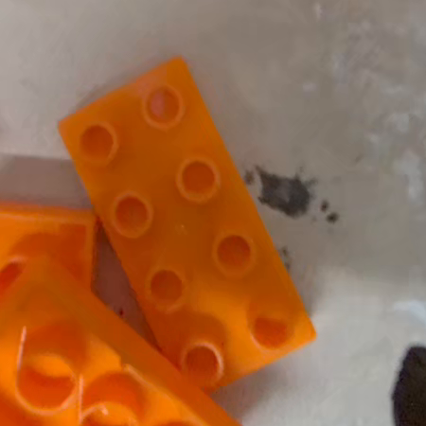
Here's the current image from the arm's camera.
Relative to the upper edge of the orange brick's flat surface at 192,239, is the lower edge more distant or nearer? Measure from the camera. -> more distant
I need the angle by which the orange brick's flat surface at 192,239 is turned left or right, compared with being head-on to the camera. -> 2° left
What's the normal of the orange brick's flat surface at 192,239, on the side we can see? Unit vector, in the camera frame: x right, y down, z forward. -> [-0.01, 0.23, -0.97]
